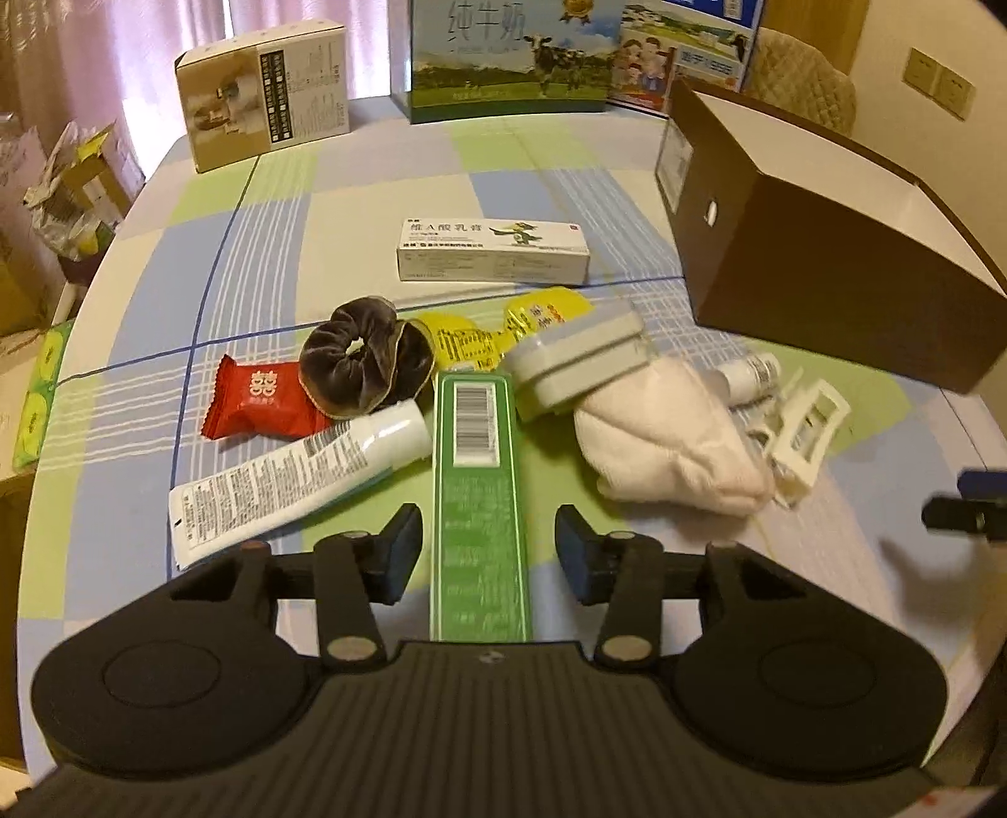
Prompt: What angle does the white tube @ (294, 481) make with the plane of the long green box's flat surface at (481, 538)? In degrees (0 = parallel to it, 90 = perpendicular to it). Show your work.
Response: Ends: right (425, 422); left (166, 539)
Axis, left to right (right, down, forward): x=0.91, y=-0.41, z=0.12
Other normal: x=0.01, y=-0.65, z=-0.76
Result: 11 deg

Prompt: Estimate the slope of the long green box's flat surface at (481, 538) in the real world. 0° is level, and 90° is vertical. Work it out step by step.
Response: Normal (right, down, forward): x=0.01, y=-0.65, z=-0.76
Up: x=0.09, y=-0.58, z=-0.81
Result: 7 deg

